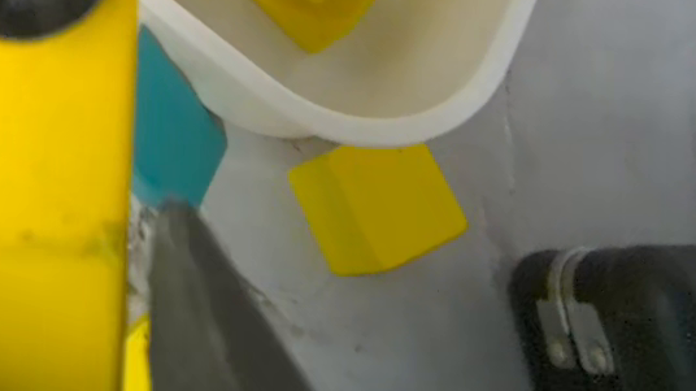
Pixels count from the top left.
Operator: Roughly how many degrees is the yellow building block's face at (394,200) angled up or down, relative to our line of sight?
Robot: up by 9°
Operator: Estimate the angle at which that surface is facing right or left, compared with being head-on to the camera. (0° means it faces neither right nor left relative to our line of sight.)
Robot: right by 26°
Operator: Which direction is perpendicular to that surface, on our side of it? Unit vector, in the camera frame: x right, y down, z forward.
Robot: (0.40, -0.14, -0.91)
